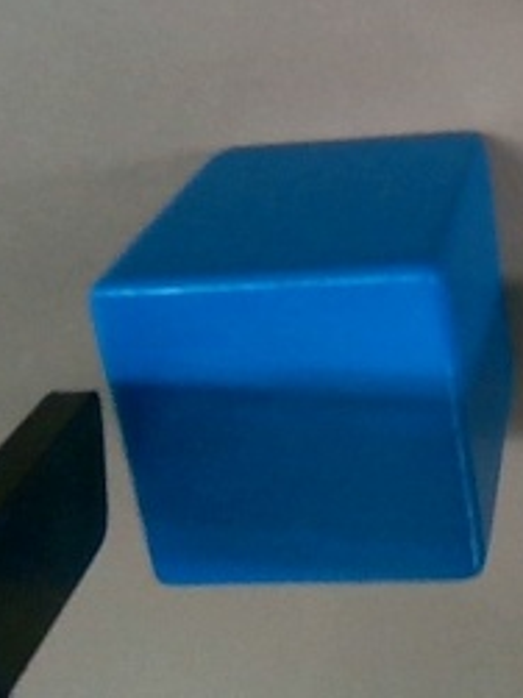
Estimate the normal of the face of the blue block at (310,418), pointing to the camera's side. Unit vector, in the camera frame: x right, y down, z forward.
x=-0.26, y=0.50, z=-0.82
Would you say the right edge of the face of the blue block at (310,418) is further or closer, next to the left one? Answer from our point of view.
Closer.
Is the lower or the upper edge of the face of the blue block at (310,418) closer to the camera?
The upper edge.
